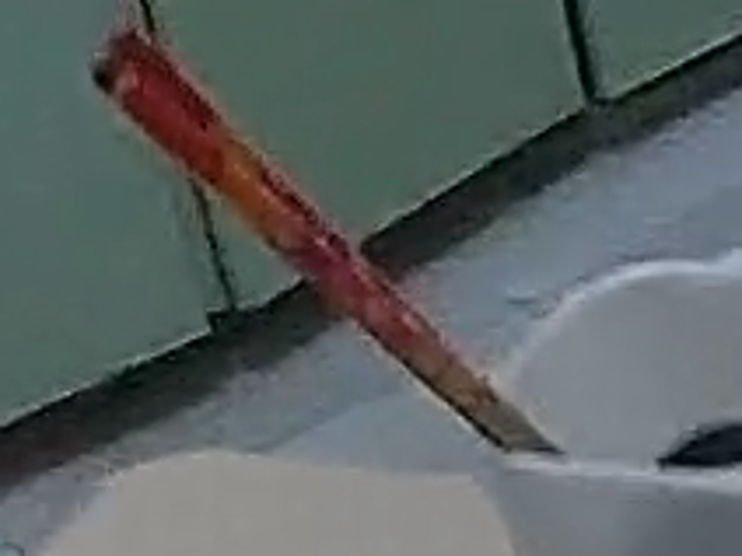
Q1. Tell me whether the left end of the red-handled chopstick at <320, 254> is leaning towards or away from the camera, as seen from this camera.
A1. towards

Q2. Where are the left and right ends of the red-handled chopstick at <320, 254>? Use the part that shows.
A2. <103, 46> and <542, 459>

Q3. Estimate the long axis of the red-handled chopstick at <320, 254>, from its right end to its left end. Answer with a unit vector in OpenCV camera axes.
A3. x=-0.66, y=-0.61, z=-0.43

